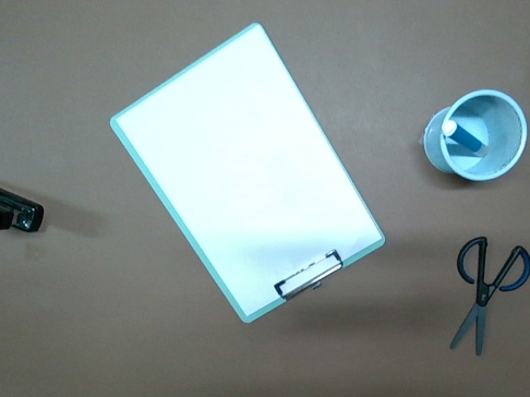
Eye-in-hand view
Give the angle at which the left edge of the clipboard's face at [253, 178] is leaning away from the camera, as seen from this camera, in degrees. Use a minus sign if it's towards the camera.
12
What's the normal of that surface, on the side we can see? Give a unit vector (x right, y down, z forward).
(-0.18, 0.05, -0.98)
